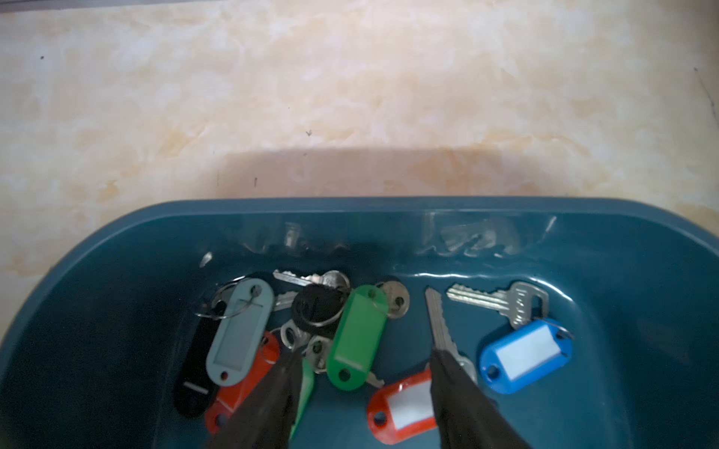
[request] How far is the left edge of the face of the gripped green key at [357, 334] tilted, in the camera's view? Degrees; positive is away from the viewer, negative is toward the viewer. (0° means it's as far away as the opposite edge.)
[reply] -2
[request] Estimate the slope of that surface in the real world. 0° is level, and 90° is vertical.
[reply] 6 degrees
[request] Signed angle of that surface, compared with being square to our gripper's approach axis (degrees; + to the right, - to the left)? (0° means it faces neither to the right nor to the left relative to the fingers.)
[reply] 4
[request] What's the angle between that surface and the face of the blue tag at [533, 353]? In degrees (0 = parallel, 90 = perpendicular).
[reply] 4 degrees
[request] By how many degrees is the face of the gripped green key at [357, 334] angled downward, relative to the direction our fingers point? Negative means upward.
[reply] -41
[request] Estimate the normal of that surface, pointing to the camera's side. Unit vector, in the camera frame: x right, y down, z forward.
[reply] x=0.04, y=-0.23, z=-0.97
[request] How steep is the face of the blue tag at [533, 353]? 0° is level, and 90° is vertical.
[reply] 4 degrees
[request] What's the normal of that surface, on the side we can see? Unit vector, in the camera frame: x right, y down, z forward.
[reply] x=-0.02, y=-0.23, z=-0.97
